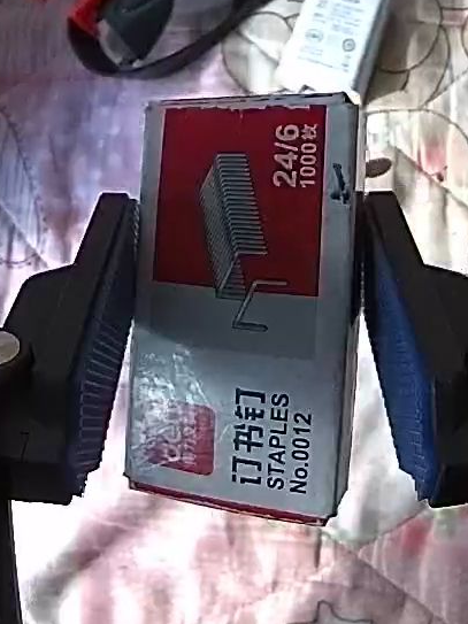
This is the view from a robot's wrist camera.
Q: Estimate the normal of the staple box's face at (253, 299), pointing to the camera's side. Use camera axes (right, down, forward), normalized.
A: (-0.36, 0.10, -0.93)
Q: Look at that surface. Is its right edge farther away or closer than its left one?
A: closer
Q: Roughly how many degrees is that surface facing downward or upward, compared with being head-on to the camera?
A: down by 5°
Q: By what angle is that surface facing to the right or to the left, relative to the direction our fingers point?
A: left by 24°
